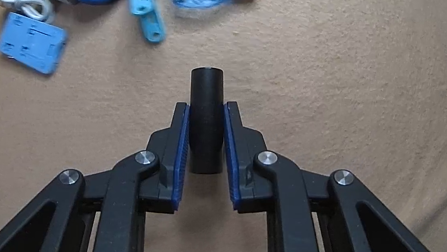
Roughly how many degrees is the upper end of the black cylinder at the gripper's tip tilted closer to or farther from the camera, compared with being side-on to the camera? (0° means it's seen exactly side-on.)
closer to the camera by 4°
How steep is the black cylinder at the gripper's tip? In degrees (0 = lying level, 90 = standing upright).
9°
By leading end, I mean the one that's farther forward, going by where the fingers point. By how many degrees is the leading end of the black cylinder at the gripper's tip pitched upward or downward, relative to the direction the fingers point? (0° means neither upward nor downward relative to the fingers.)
upward by 62°
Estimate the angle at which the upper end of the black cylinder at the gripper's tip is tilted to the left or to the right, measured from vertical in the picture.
0°
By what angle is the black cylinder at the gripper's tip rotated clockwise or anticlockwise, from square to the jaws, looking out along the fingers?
0°
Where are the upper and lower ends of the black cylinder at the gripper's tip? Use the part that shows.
(205, 67) and (206, 174)
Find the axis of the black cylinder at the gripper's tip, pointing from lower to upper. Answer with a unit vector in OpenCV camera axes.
[-0.01, -1.00, -0.10]
